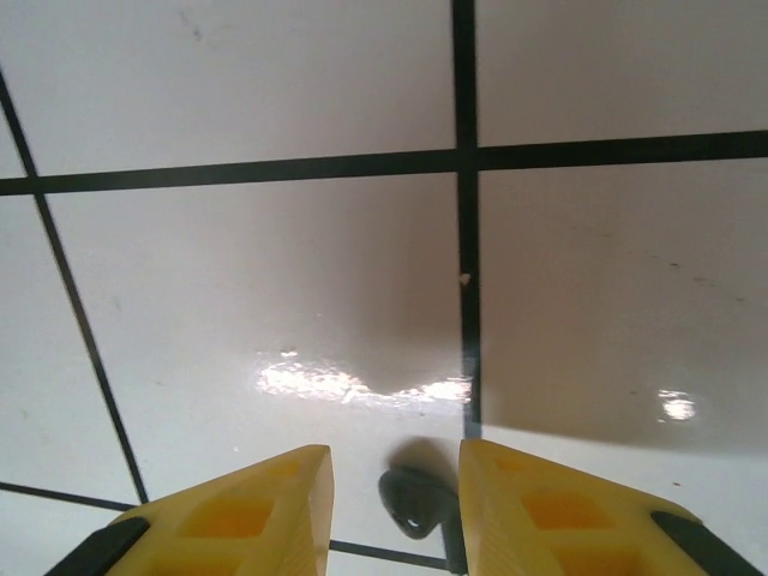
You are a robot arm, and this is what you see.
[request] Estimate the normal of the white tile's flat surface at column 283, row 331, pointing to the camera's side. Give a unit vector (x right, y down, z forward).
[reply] [-0.26, 0.36, -0.90]
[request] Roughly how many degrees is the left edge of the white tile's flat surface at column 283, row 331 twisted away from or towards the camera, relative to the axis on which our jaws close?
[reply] Away by 15°
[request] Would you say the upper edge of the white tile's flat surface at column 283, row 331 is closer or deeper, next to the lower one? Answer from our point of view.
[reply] Closer
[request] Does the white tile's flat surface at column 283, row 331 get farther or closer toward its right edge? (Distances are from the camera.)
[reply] Closer
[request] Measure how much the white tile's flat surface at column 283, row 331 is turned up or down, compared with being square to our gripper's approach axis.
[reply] Up by 4°
